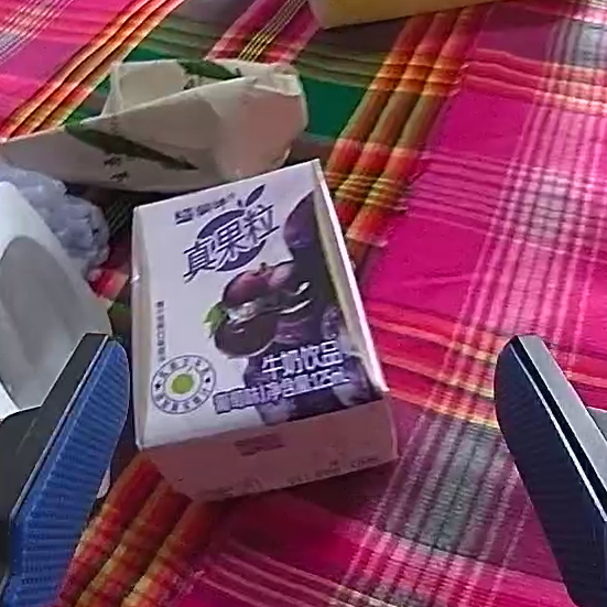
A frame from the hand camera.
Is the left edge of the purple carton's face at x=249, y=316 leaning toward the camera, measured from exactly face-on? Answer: nope
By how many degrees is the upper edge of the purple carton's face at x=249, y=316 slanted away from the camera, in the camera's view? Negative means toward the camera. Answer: 36
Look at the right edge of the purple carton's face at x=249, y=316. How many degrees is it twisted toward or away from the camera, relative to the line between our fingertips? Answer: toward by 13 degrees
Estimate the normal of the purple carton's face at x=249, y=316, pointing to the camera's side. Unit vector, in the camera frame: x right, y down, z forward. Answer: x=-0.21, y=-0.59, z=-0.78
